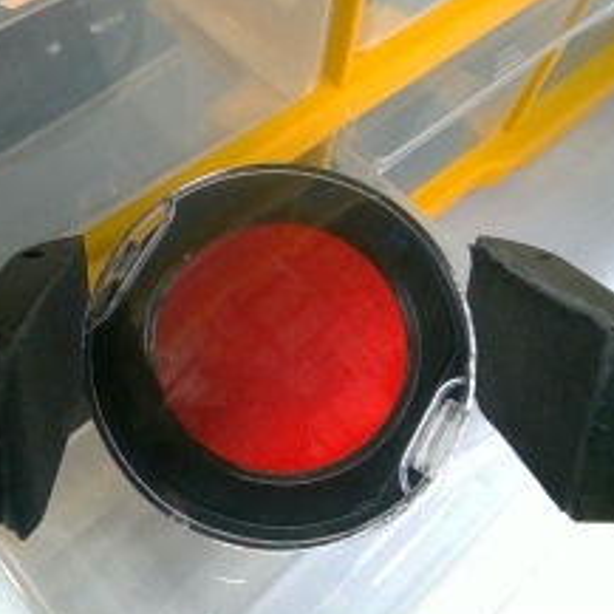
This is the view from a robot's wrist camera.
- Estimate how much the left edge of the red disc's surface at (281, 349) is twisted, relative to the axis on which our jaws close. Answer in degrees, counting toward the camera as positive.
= 2
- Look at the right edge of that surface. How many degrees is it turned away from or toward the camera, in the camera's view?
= 6 deg away from the camera
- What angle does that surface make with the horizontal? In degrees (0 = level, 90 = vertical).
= 16 deg
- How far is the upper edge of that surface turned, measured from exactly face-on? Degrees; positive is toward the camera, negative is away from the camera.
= -8
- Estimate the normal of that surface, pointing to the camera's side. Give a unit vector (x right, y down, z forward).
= x=0.14, y=-0.20, z=-0.97
